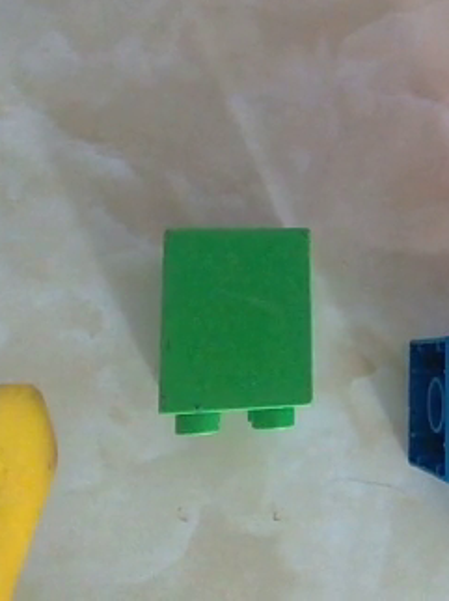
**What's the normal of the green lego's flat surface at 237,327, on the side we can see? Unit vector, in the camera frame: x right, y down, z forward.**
x=0.01, y=-0.06, z=-1.00

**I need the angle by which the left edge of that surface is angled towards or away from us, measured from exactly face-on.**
1 deg towards

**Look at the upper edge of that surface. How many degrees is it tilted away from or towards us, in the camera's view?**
2 deg away

